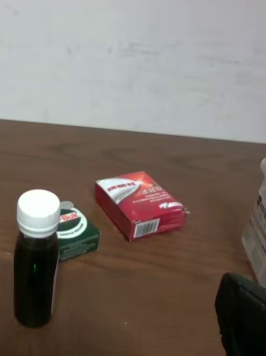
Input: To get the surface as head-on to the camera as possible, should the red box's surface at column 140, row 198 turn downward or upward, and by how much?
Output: turn it down by 51°
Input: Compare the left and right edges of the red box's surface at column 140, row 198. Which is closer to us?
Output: left
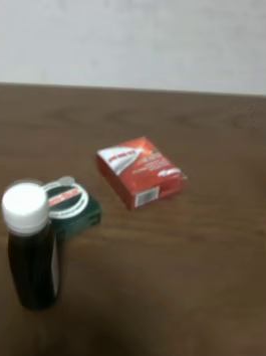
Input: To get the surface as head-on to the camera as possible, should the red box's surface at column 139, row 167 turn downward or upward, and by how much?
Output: turn it down by 46°
